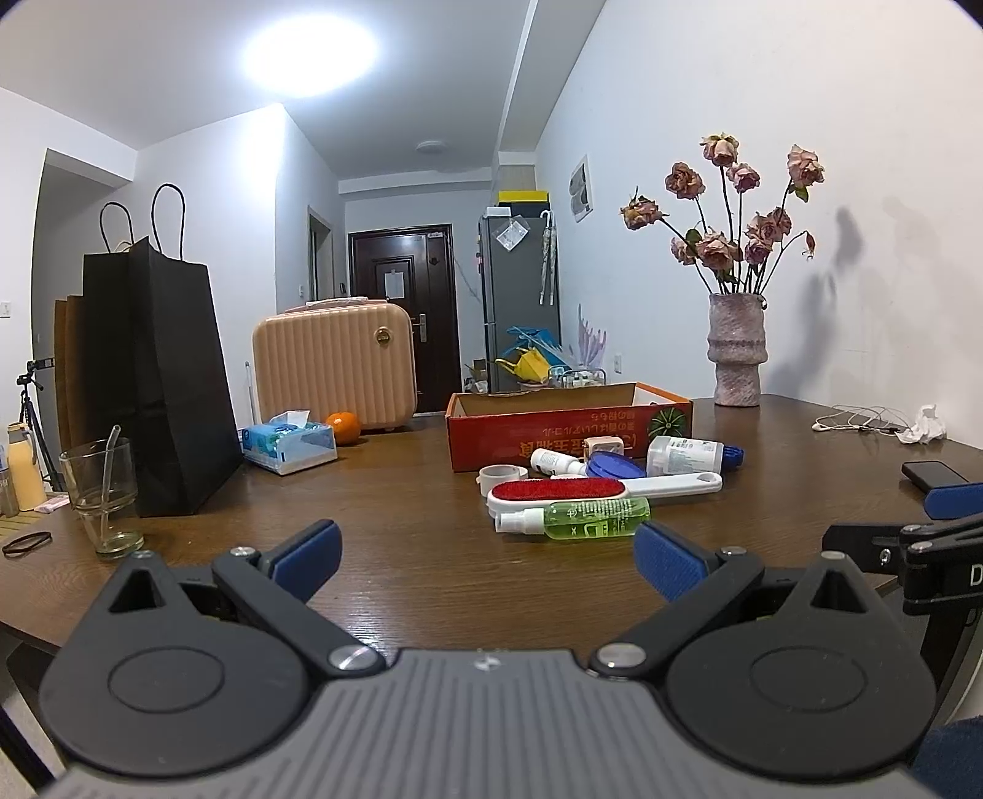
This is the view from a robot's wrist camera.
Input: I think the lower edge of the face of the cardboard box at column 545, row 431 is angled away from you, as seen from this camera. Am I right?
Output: Yes.
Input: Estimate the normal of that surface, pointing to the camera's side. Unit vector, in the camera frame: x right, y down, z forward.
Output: x=0.02, y=0.18, z=-0.98
